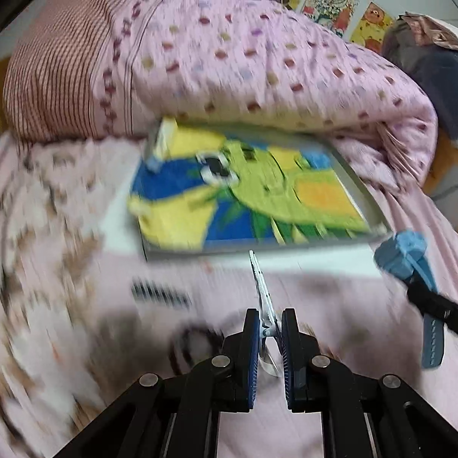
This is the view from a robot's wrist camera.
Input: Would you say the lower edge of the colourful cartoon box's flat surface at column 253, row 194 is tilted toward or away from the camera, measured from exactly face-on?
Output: Toward.
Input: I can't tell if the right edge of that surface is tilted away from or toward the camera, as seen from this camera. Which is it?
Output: Away.
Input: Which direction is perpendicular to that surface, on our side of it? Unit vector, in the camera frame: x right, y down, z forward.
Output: (0.19, -0.62, -0.76)
